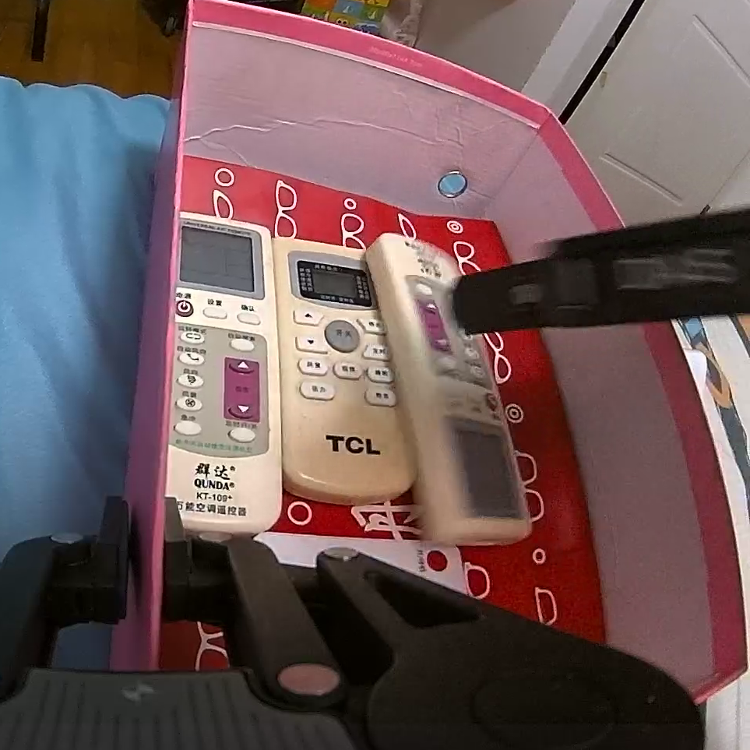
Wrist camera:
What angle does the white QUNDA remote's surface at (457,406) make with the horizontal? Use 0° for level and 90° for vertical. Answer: 4°
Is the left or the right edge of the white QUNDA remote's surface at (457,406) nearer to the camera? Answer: left
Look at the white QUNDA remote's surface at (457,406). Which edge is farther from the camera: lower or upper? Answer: upper
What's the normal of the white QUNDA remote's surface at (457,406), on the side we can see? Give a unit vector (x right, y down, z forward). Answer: (0.44, -0.51, -0.74)
